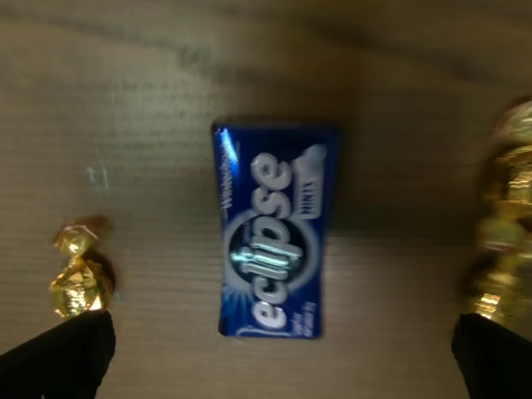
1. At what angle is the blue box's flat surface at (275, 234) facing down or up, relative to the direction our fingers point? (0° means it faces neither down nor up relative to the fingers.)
13° up
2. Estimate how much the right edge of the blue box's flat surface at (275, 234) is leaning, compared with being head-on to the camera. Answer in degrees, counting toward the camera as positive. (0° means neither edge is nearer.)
4
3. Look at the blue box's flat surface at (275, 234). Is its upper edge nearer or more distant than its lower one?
Nearer
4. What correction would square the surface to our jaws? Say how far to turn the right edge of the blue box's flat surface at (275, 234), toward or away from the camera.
Turn it 1° away from the camera
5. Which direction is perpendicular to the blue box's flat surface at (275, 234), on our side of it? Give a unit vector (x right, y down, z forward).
[-0.09, 0.26, -0.96]
